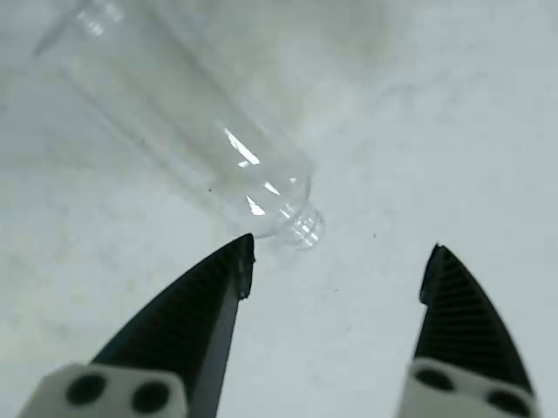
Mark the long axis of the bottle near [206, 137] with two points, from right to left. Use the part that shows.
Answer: [314, 243] and [72, 6]
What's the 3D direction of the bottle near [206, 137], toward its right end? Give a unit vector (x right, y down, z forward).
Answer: [0.64, 0.62, 0.45]
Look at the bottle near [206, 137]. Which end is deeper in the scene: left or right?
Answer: Right
